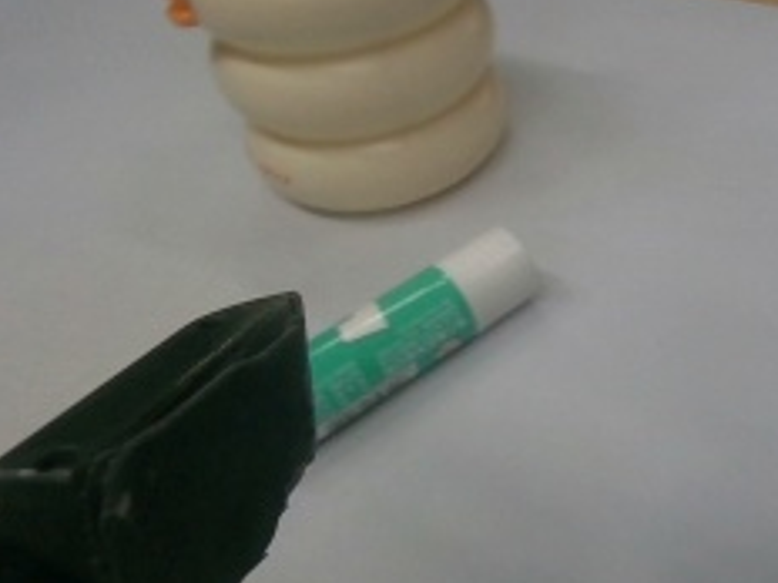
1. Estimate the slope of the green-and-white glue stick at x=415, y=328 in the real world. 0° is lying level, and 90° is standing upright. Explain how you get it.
Ends: left x=294, y=406; right x=527, y=255
Axis, right to left (right, down, forward): (-0.82, 0.52, -0.25)
Up: (-0.25, -0.70, -0.67)
Result: 1°.
